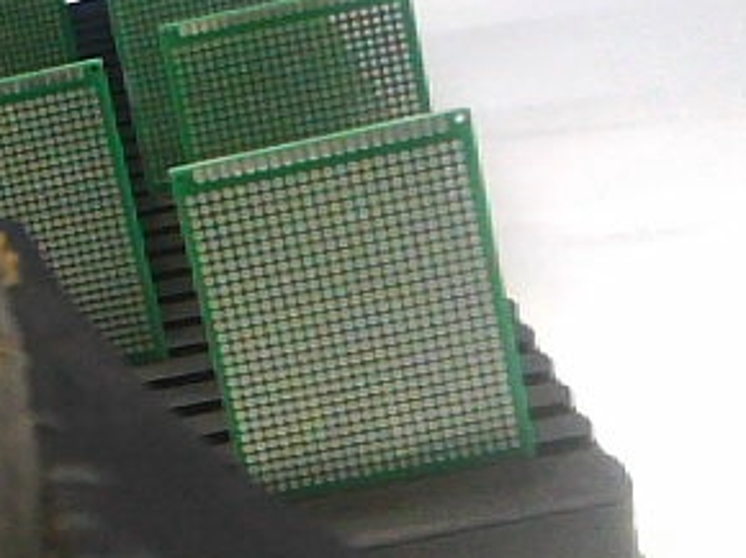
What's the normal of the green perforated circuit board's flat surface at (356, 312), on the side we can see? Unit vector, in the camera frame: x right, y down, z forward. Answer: (0.28, 0.39, -0.88)
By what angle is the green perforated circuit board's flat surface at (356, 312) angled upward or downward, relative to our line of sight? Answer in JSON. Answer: {"direction": "down", "degrees": 25}
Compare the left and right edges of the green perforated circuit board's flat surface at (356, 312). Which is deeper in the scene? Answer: The right edge
